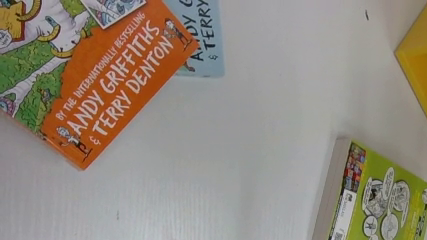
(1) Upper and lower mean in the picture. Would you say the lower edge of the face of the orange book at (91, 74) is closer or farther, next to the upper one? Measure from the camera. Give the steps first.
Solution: Normal (right, down, forward): [0.44, -0.10, -0.89]
Result: Closer.
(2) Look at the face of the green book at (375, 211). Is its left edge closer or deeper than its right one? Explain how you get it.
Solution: Normal (right, down, forward): [0.45, -0.09, -0.89]
Result: Closer.
